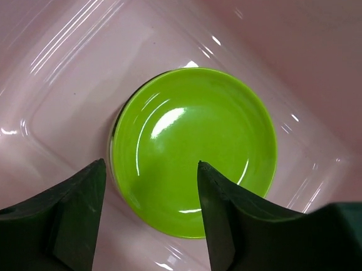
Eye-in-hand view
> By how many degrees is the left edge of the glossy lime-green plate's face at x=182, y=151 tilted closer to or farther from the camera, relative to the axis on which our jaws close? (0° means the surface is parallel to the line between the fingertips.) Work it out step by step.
Normal (right, down, forward): [0.23, -0.01, -0.97]
Line between the fingertips: [1.00, -0.01, 0.07]
Result: 9° closer to the camera
